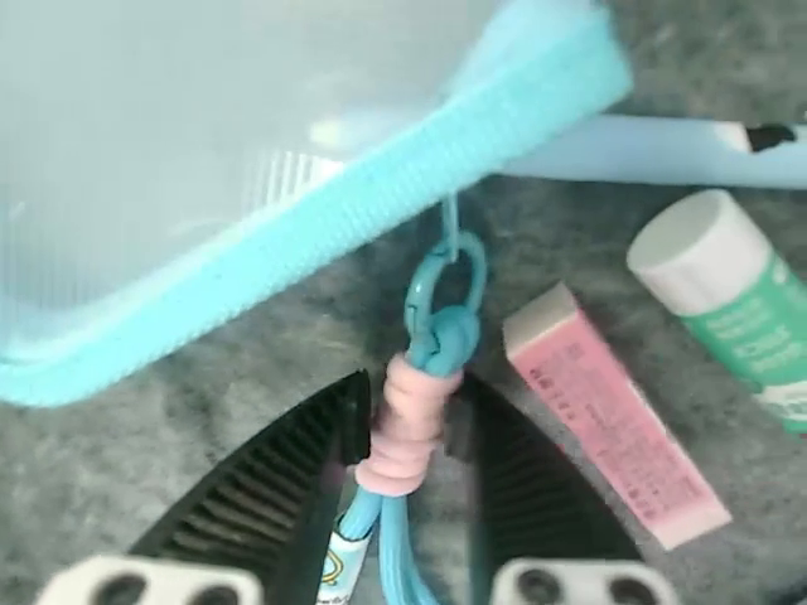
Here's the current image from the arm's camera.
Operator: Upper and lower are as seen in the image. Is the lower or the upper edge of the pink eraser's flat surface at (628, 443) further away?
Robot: lower
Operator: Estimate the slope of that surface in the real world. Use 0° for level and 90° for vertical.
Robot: 7°
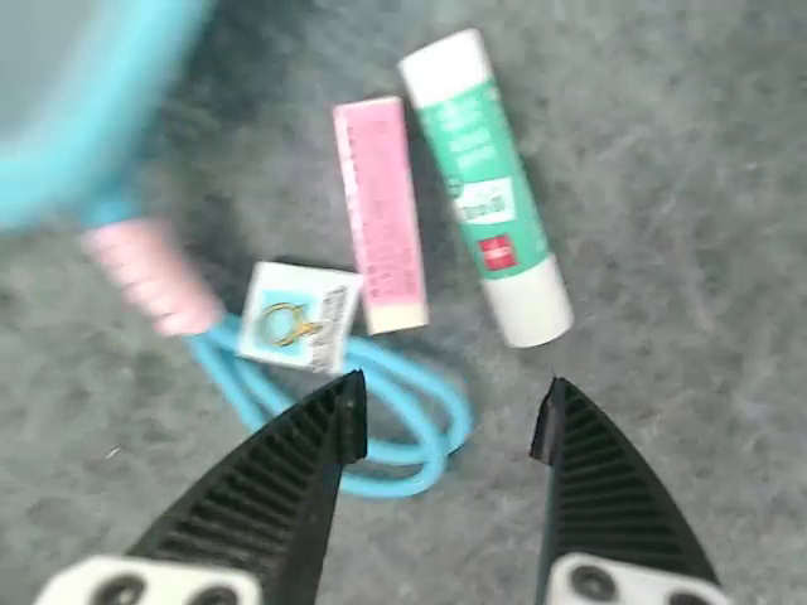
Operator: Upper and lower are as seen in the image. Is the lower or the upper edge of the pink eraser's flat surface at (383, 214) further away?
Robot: lower
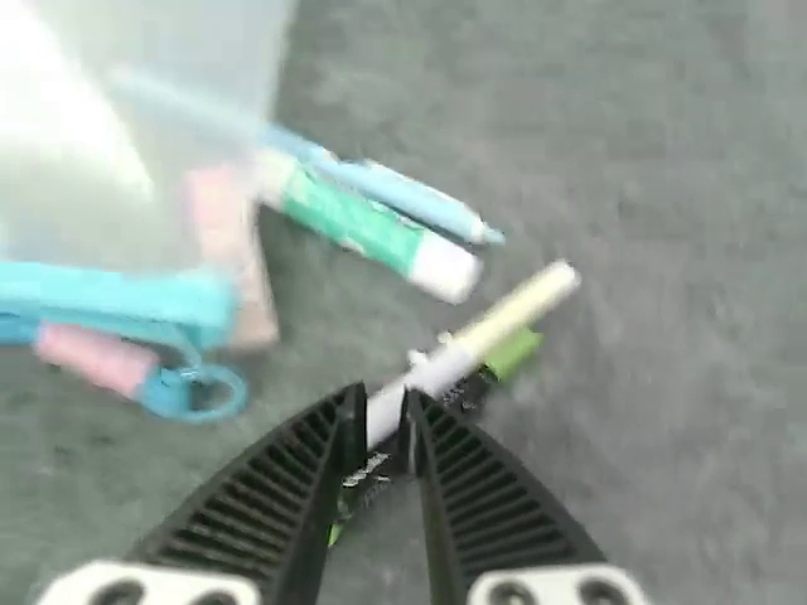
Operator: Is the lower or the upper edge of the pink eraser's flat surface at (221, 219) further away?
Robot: upper
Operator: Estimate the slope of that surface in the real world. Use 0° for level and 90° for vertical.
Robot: 1°
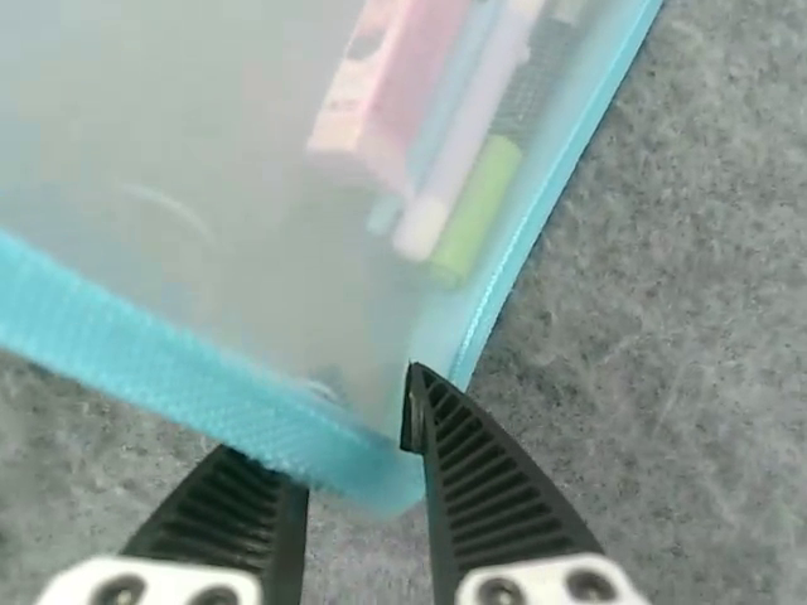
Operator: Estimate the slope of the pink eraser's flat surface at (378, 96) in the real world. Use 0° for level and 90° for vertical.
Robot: 1°
